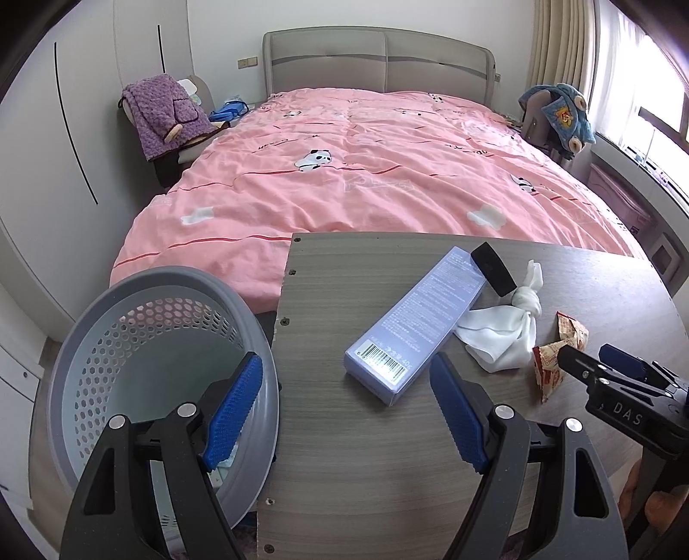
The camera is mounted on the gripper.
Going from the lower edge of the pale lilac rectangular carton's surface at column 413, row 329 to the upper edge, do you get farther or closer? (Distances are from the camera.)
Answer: farther
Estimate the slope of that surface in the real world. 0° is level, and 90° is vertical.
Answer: 2°
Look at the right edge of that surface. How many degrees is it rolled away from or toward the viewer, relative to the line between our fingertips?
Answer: toward the viewer by 3°
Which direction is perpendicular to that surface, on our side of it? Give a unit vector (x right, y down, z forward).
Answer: (-0.04, -0.68, -0.74)
